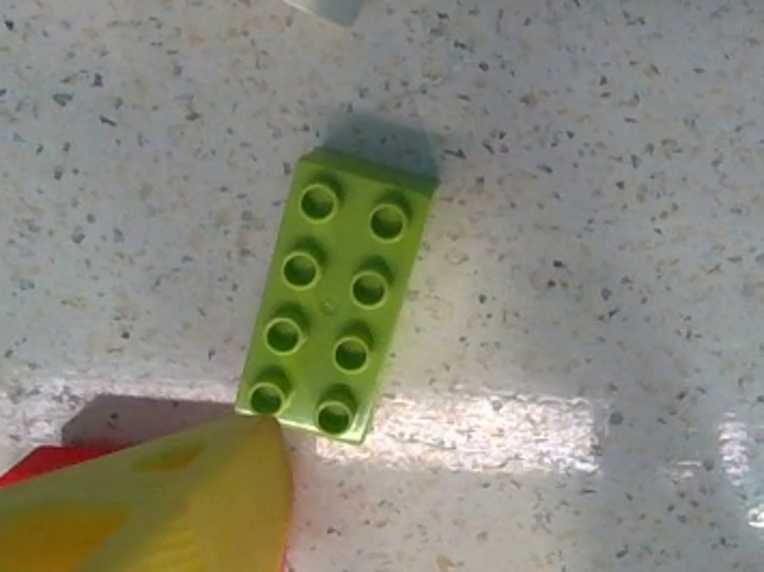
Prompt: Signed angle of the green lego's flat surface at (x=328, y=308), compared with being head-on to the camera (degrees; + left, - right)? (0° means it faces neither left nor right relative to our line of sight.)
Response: 14

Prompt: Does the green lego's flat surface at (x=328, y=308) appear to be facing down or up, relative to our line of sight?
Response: down

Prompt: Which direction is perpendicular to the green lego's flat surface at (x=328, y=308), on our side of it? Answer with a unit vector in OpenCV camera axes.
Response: [-0.17, 0.27, -0.95]

